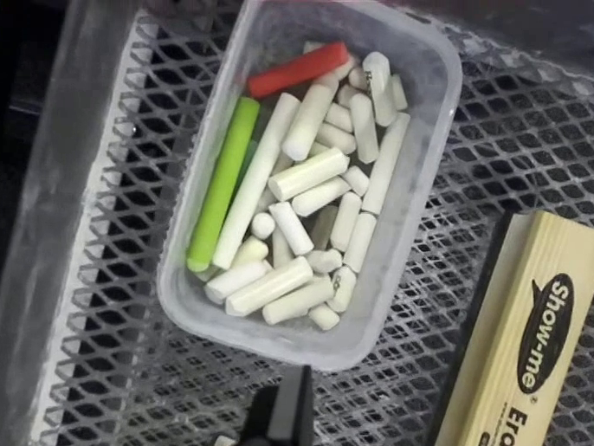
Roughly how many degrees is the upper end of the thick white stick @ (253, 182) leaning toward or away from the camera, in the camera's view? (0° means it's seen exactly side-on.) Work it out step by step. Ends: upper (289, 94); lower (218, 267)
Axis, lower to upper (right, down, forward): (0.38, -0.92, 0.12)
Result: Away by 9°.
